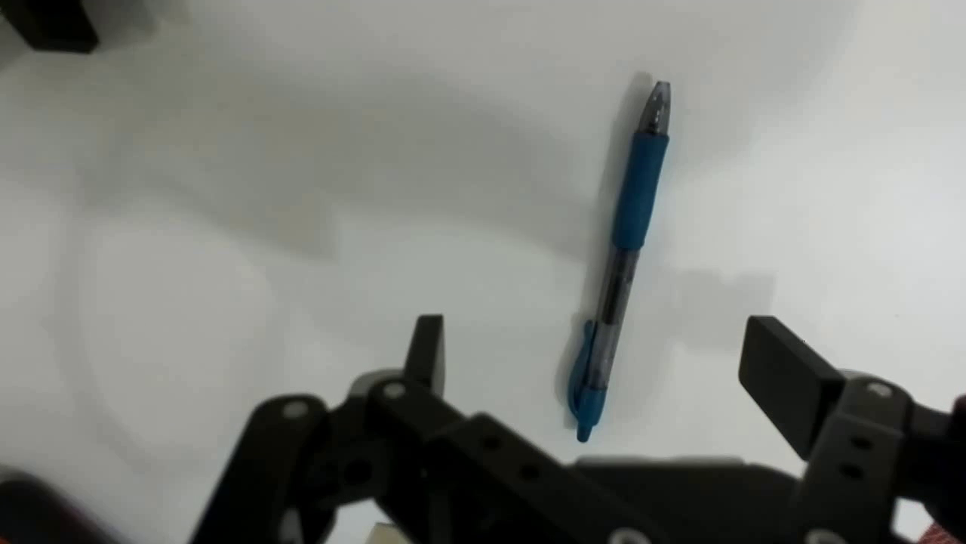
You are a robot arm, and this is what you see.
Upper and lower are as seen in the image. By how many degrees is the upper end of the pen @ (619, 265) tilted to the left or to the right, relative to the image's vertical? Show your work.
Ends: upper (666, 82); lower (575, 439)
Result: Right by 14°
